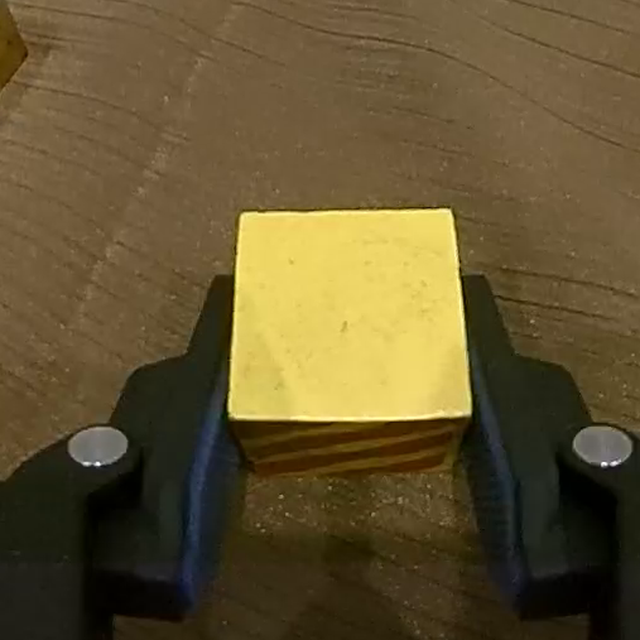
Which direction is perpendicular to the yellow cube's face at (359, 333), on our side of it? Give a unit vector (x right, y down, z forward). [-0.04, -0.37, -0.93]
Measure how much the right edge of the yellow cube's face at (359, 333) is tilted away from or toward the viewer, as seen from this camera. 0 degrees.
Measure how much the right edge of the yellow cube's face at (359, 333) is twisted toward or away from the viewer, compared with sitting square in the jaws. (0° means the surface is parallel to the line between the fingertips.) 0 degrees.
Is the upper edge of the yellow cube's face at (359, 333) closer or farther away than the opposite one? Farther away.
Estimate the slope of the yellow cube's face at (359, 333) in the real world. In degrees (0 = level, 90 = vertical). 1 degree.
